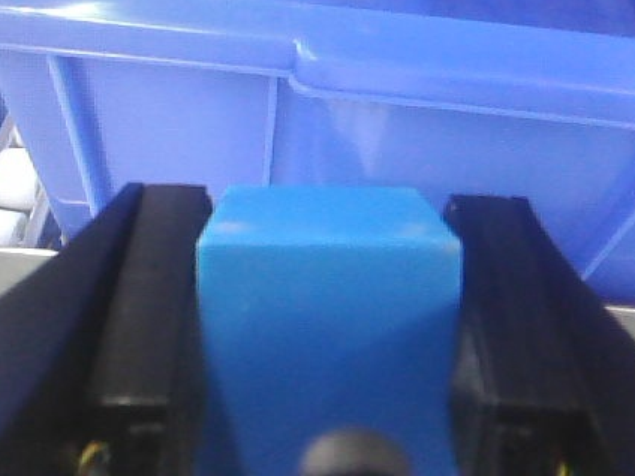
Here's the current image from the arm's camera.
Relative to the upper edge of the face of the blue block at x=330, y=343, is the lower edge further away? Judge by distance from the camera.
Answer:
Yes.
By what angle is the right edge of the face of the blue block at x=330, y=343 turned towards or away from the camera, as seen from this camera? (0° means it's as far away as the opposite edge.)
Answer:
2 degrees away.
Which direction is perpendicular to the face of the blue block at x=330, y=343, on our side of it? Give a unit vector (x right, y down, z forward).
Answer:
x=0.01, y=0.36, z=-0.93
